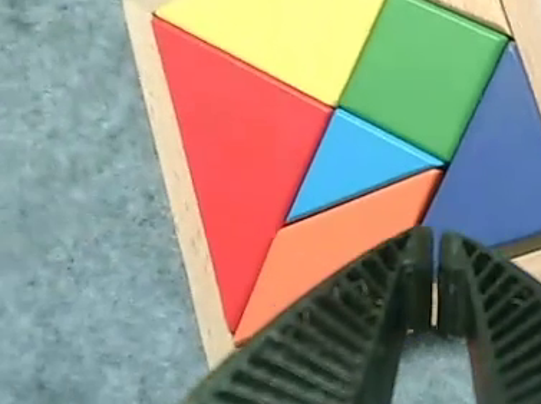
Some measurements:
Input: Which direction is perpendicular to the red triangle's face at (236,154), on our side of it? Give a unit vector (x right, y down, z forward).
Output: [-0.56, 0.02, -0.83]
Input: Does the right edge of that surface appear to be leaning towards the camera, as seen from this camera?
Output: Yes
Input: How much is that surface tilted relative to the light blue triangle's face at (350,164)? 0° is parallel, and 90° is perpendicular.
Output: 0 degrees
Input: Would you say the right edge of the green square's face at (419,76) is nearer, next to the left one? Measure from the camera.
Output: Yes
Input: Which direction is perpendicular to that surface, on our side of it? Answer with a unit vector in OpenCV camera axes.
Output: [-0.55, 0.01, -0.84]
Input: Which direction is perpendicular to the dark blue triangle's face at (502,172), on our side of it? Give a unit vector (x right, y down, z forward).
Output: [-0.55, 0.00, -0.83]
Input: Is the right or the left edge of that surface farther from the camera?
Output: Left
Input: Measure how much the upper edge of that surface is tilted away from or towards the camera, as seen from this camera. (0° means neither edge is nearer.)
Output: 2 degrees away
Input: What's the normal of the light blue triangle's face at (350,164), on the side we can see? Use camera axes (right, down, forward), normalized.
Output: [-0.56, 0.02, -0.83]
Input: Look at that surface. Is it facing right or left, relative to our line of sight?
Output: Left
